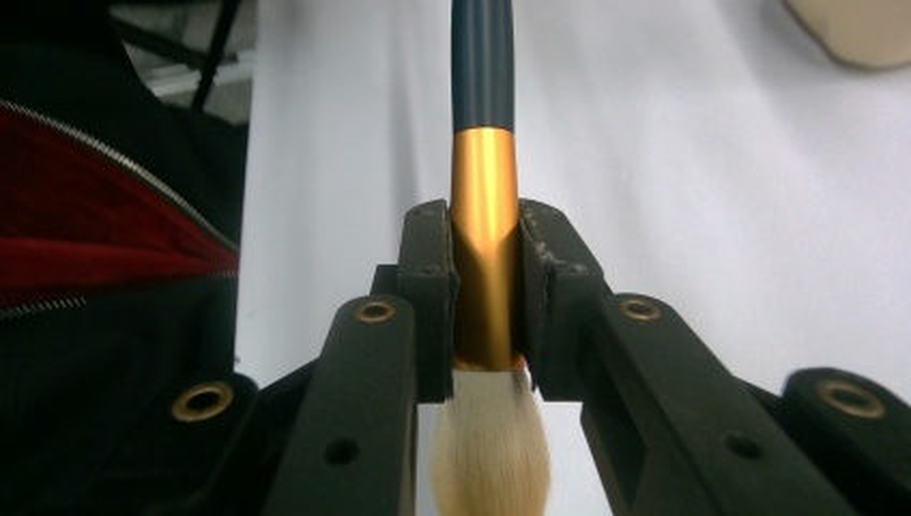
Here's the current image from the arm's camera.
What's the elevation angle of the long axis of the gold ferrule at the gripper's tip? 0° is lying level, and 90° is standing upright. 12°.
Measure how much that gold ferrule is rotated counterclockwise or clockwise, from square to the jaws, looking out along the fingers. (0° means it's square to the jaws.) 0°.
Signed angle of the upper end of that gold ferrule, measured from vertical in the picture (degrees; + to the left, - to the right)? 1
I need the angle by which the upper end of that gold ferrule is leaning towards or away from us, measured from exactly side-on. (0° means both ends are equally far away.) 15° away from us.
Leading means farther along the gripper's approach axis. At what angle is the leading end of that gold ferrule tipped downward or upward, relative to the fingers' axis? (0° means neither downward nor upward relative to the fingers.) 59° upward.
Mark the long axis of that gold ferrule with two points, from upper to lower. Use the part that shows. 485,127 and 490,368
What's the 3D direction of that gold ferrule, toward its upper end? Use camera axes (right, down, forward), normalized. x=0.00, y=-0.97, z=0.23
